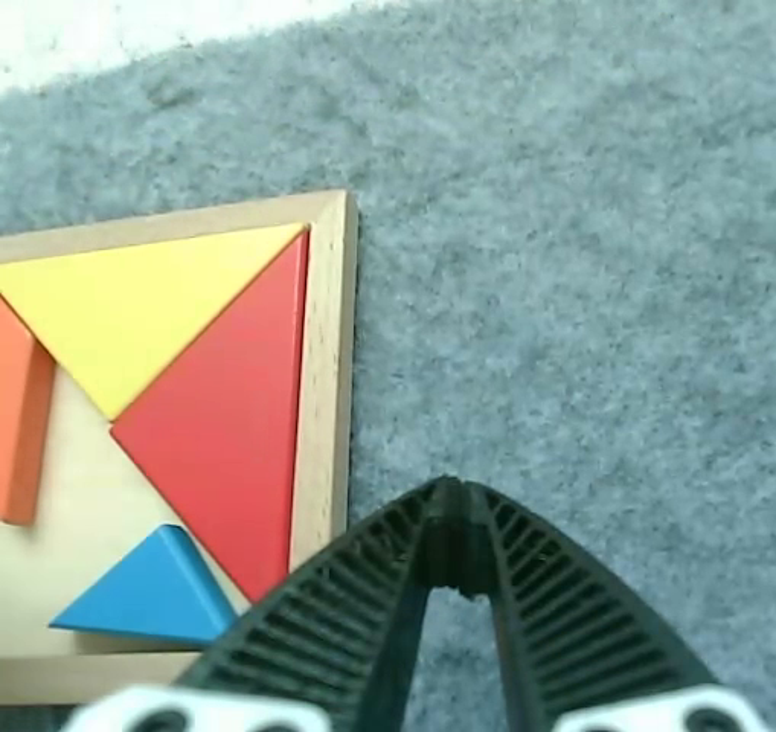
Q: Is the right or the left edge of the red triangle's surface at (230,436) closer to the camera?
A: The right edge.
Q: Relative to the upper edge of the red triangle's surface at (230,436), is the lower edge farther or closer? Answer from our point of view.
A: Closer.
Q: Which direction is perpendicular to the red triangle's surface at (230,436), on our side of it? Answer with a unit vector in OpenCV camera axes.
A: (-0.33, -0.30, -0.89)
